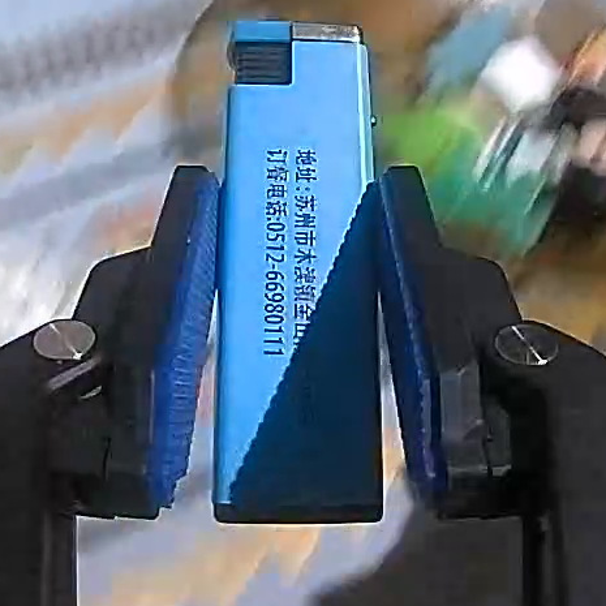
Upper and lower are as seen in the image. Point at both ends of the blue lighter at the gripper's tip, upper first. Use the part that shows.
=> (295,20) and (294,523)
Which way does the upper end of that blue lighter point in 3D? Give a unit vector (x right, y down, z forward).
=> [0.00, -0.96, 0.28]
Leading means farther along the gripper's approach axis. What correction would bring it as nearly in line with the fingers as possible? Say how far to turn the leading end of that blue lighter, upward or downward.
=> Turn it down by 35 degrees
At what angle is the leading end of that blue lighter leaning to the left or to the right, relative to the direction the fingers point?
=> Right by 1 degree
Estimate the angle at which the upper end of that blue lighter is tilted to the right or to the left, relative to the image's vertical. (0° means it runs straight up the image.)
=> 0 degrees
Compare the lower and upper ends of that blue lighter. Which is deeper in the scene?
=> Upper
